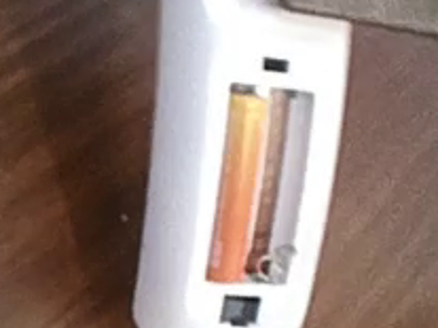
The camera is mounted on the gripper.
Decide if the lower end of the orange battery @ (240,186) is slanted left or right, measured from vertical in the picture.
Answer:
Left
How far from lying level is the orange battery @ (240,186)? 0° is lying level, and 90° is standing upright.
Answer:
31 degrees
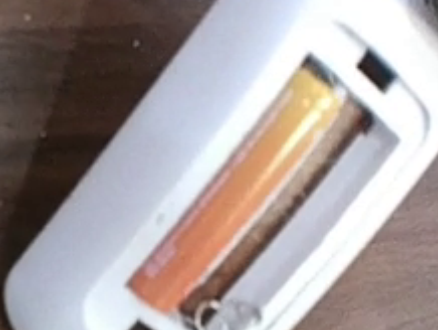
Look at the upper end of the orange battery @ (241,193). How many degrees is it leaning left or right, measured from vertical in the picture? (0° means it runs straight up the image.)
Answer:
Right by 39 degrees
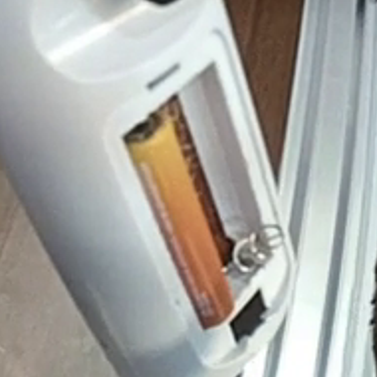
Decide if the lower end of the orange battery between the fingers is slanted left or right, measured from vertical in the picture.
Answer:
Right
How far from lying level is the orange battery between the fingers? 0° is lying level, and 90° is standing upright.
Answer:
27 degrees
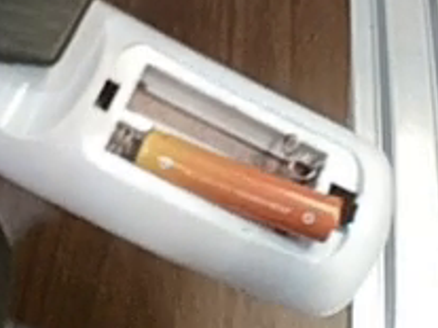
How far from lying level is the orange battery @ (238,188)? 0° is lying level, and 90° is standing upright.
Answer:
4 degrees
